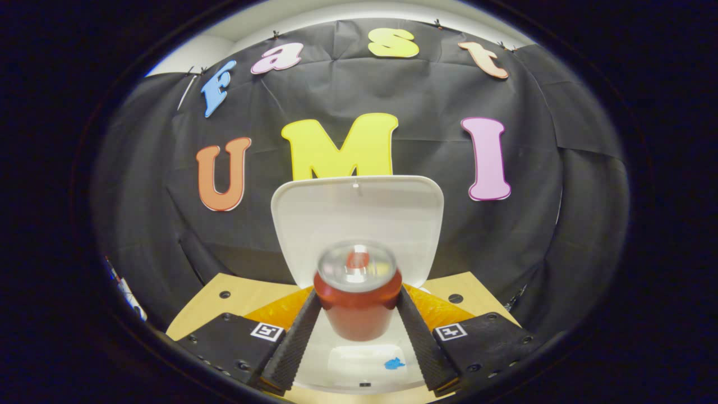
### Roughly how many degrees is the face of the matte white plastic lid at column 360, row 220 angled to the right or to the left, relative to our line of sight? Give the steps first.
Normal (right, down, forward): [0.06, 0.31, -0.95]
Result: To the right by 4°

